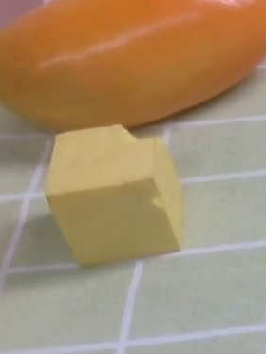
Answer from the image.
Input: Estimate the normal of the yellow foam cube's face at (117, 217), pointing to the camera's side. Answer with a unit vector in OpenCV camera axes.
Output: [-0.05, 0.60, -0.80]
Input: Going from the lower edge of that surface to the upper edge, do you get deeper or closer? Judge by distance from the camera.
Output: closer
